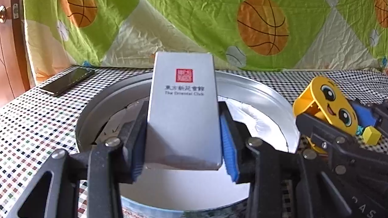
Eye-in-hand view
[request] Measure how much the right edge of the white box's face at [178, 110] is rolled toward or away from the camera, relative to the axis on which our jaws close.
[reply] Away from the camera by 1°
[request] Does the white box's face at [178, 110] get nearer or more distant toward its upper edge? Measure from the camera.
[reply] More distant
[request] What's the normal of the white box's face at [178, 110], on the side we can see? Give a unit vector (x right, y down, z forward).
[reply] (0.08, -0.40, -0.91)
